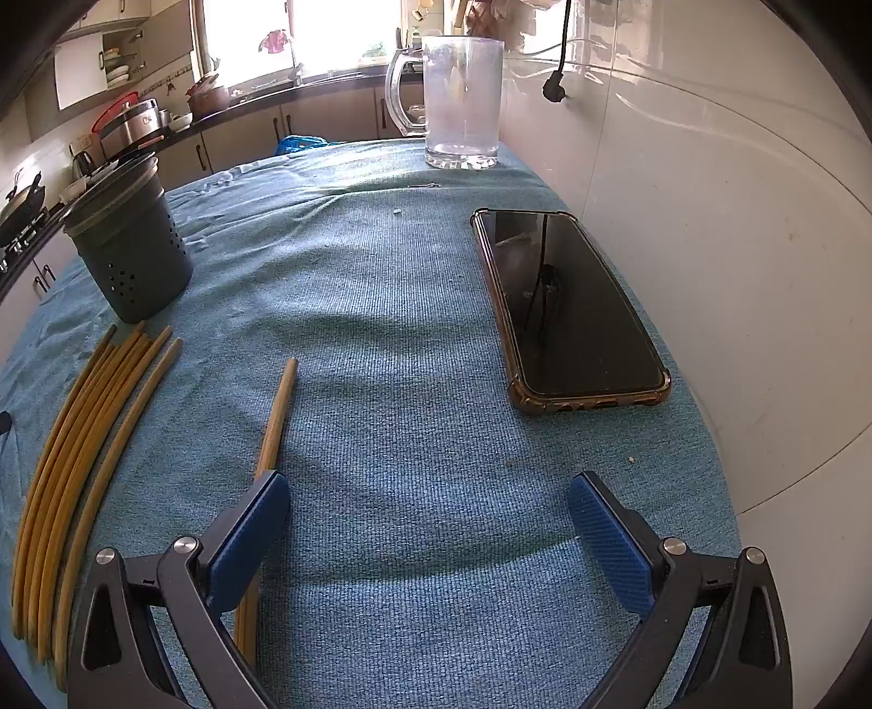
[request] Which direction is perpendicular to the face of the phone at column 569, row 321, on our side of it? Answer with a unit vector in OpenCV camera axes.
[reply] (-0.04, -0.62, -0.79)
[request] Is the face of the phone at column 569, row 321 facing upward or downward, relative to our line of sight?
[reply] up
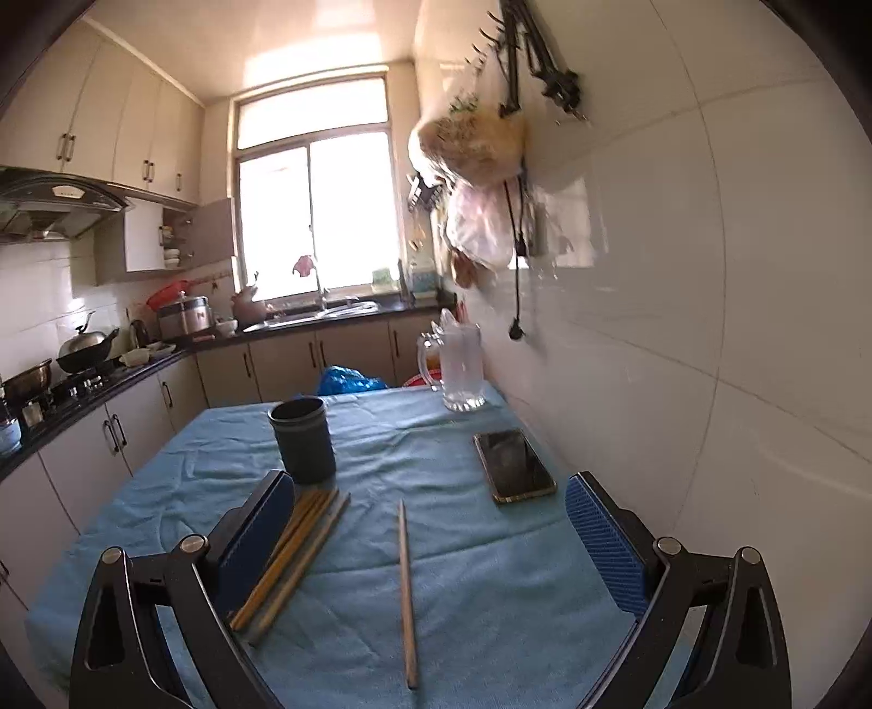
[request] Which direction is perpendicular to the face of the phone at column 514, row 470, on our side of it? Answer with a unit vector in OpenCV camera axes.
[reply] (-0.13, -0.95, -0.27)
